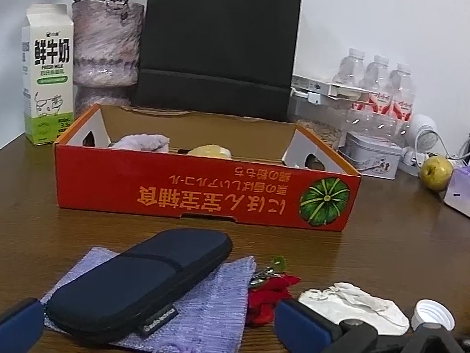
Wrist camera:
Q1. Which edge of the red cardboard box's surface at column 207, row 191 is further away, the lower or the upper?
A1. Lower.

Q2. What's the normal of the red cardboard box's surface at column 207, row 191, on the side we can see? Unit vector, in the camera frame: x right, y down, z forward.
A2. (0.15, 0.41, -0.90)

